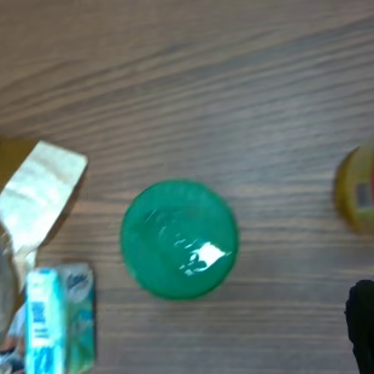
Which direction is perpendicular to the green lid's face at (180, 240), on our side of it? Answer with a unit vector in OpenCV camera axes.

(-0.07, -0.13, -0.99)

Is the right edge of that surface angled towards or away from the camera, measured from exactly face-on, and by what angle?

5° towards

